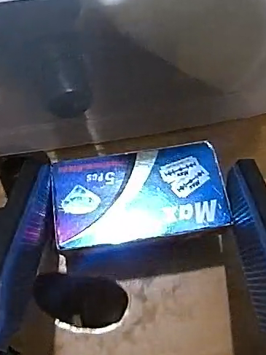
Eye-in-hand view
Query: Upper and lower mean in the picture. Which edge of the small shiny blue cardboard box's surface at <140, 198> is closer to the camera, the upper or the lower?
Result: Lower.
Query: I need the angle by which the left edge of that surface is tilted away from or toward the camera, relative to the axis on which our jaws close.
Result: Away by 2 deg.
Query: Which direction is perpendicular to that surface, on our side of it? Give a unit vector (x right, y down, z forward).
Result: x=-0.04, y=-0.36, z=-0.93
